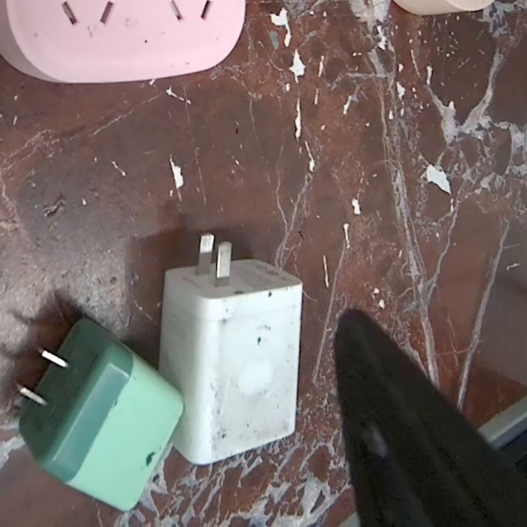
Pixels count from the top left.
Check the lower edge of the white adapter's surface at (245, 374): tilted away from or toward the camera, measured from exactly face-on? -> away
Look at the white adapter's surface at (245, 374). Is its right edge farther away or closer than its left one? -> farther away
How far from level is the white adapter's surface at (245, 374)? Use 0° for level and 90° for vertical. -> 1 deg
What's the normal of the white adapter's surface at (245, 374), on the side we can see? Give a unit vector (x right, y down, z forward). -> [0.66, 0.27, -0.70]
